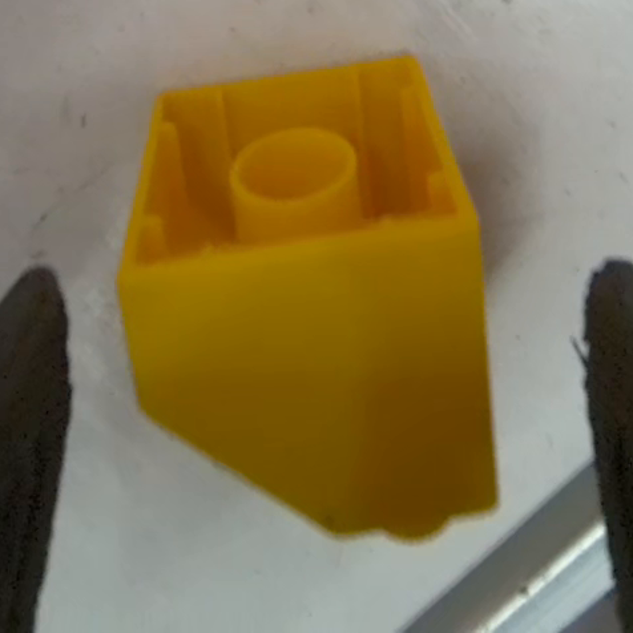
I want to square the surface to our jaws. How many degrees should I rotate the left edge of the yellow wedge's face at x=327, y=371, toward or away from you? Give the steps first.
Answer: Normal (right, down, forward): x=0.07, y=0.58, z=-0.81
Line between the fingertips: x=1.00, y=-0.01, z=0.01
Result: turn it 3° away from me
